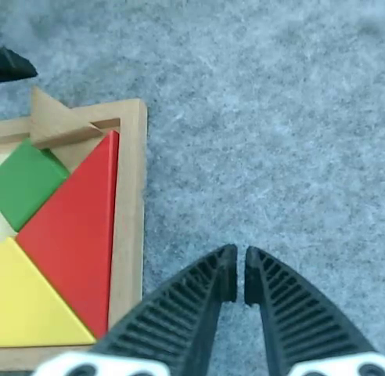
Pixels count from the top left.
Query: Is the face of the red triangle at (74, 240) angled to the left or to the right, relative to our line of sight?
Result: to the left
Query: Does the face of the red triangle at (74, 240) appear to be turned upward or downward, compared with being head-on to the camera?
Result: upward
